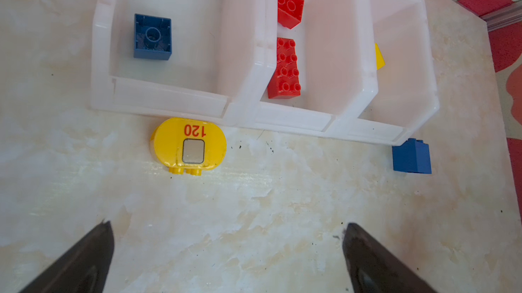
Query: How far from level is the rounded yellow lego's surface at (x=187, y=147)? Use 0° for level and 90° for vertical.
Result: 0°
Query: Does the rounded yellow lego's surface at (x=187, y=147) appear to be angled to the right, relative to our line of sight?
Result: yep
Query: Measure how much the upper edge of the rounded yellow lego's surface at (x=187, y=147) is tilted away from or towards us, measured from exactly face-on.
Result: away from us by 1°
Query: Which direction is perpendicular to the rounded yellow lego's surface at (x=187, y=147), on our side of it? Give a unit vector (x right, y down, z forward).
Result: x=0.52, y=-0.03, z=-0.85
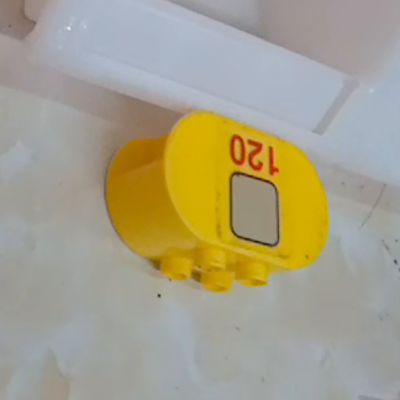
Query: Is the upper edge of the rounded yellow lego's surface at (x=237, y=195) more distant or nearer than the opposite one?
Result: more distant
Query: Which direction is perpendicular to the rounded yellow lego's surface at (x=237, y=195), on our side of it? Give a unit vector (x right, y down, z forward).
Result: x=0.63, y=-0.19, z=-0.75
